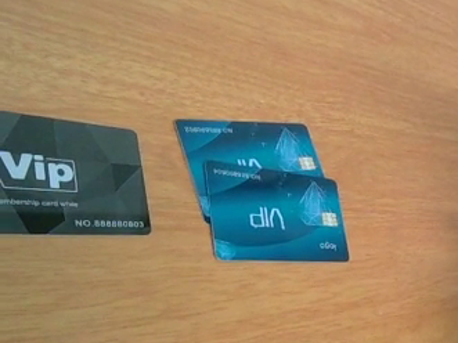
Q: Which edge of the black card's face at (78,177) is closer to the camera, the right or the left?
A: Left
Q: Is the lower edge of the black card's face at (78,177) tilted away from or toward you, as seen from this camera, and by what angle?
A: Toward by 26 deg
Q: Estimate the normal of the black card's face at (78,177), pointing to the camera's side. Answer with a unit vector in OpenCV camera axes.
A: (0.46, -0.43, -0.78)
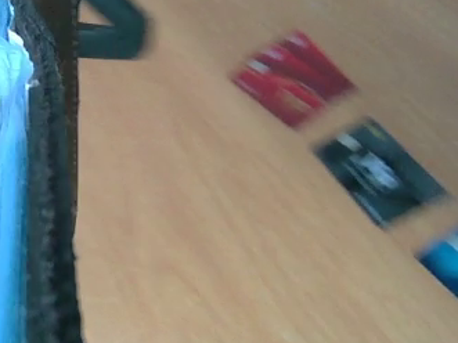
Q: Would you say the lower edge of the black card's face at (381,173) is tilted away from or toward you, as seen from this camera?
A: Toward
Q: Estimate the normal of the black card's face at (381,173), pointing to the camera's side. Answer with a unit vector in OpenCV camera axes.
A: (-0.12, -0.45, -0.88)
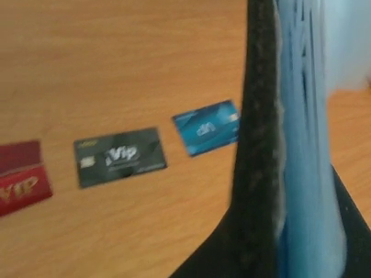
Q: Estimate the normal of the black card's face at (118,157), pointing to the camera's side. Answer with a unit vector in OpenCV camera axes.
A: (0.20, -0.48, -0.86)
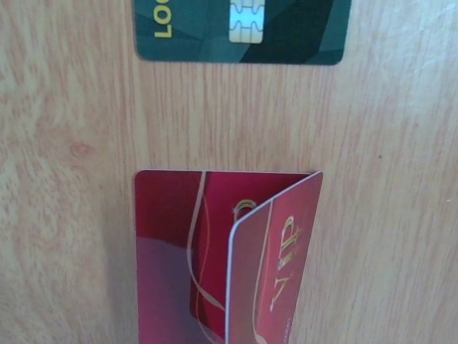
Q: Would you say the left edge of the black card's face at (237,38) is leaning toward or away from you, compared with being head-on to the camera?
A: Toward
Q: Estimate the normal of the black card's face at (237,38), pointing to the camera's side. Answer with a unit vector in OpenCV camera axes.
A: (0.17, 0.32, -0.93)
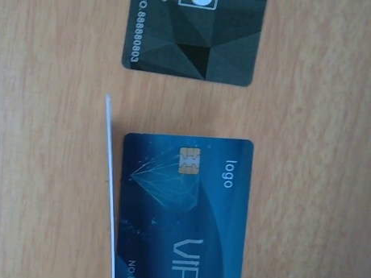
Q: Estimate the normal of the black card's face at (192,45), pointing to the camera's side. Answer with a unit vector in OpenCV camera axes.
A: (0.20, -0.06, -0.98)
